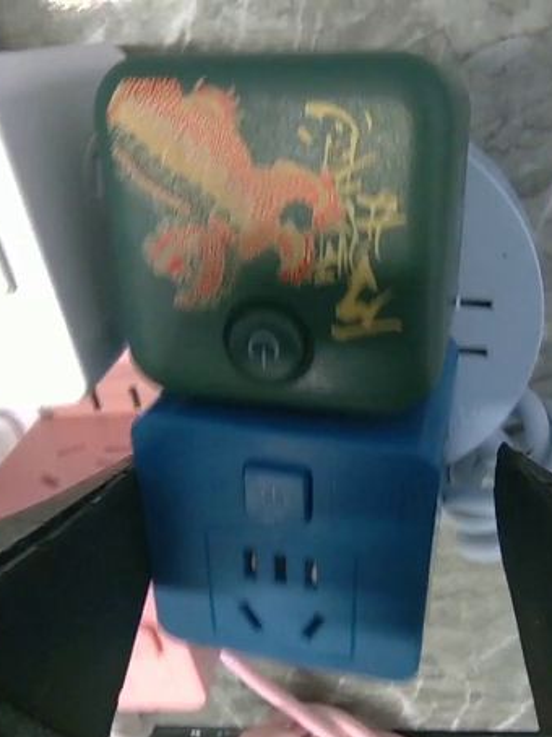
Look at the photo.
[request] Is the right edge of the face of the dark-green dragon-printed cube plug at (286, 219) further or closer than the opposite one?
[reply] closer
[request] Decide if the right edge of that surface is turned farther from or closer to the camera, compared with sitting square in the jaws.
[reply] closer to the camera
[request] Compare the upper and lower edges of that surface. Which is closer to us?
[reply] the upper edge
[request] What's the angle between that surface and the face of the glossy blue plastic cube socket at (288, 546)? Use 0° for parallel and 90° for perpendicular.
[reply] 1 degree
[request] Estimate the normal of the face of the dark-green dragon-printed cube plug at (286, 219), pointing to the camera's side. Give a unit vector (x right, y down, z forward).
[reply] x=-0.27, y=0.40, z=-0.88
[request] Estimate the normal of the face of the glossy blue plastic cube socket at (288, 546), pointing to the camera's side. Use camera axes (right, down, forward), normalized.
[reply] x=-0.28, y=0.39, z=-0.88
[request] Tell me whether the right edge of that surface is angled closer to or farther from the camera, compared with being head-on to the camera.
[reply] closer to the camera
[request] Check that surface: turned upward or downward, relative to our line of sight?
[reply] downward
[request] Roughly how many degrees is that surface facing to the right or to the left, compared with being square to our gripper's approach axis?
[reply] 11 degrees to the left
